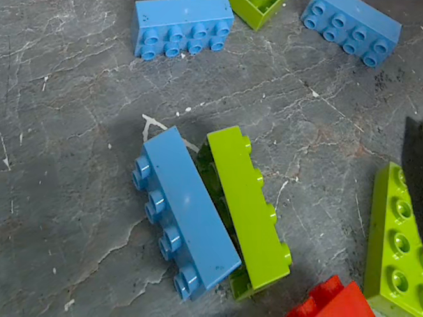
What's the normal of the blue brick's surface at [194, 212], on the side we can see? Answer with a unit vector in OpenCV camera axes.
x=0.21, y=-0.33, z=-0.92

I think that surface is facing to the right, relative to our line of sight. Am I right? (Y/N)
Y

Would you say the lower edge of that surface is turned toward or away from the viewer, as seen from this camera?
toward

